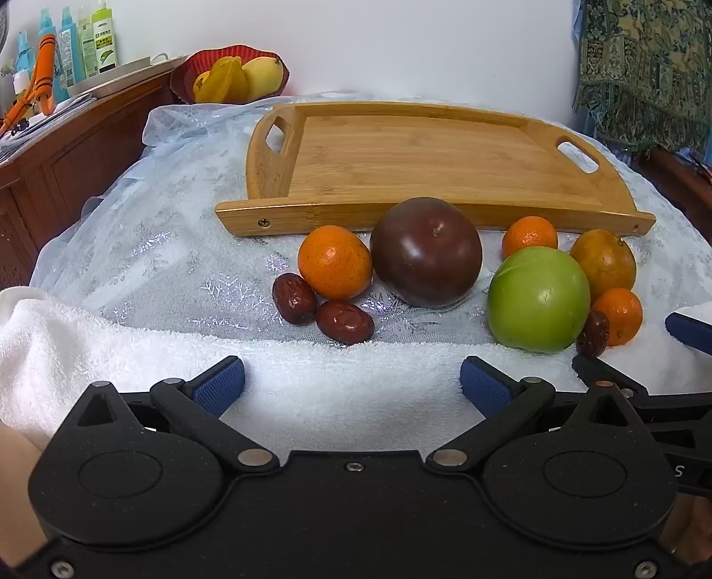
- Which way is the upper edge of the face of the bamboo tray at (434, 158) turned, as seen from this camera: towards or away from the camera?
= Away.
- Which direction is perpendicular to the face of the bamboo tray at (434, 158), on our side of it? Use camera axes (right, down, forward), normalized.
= (0.01, -0.68, -0.73)
